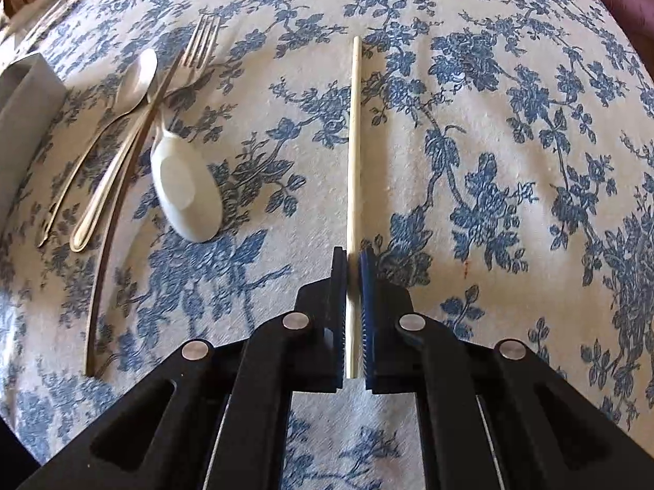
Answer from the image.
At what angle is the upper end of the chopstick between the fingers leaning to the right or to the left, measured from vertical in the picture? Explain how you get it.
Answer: Ends: upper (355, 36); lower (352, 378)
Result: to the right by 1°
